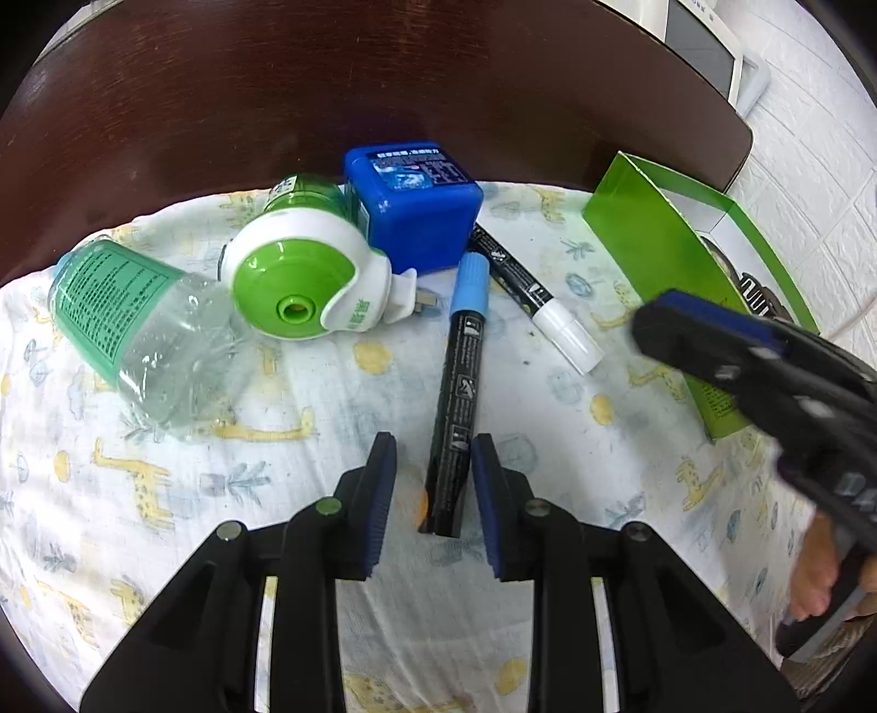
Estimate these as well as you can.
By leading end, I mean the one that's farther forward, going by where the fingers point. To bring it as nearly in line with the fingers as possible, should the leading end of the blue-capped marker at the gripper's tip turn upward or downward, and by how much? turn it downward by 49 deg
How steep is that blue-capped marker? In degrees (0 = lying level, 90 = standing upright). 4 deg
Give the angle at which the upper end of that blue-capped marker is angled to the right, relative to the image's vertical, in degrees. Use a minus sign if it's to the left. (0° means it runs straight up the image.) 7
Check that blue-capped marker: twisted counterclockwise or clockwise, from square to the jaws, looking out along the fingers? clockwise
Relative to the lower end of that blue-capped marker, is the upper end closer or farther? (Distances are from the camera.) farther
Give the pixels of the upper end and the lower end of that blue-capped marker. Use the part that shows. (474, 252) and (440, 536)
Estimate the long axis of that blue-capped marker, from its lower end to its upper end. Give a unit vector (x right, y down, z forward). x=0.14, y=-0.89, z=0.44
